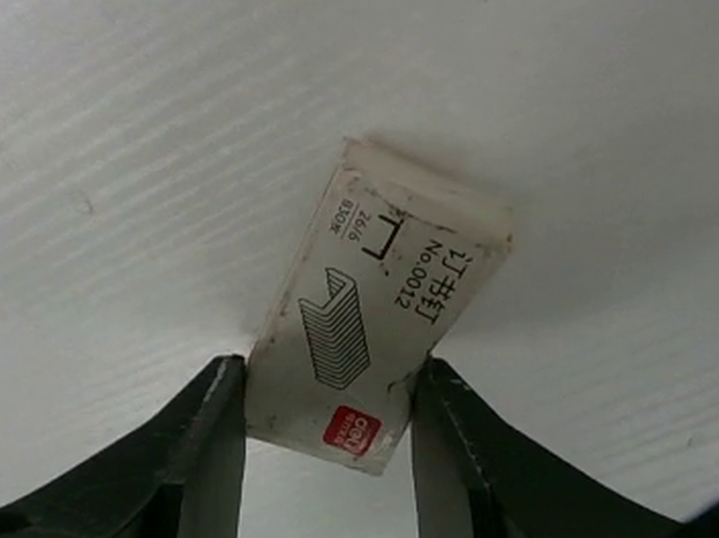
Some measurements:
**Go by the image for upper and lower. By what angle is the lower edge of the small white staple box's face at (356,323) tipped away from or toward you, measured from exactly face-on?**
Away by 26 degrees.

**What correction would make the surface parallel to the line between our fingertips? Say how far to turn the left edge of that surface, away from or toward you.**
Turn it toward me by 2 degrees.

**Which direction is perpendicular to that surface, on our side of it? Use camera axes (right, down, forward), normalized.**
(-0.01, 0.37, -0.93)

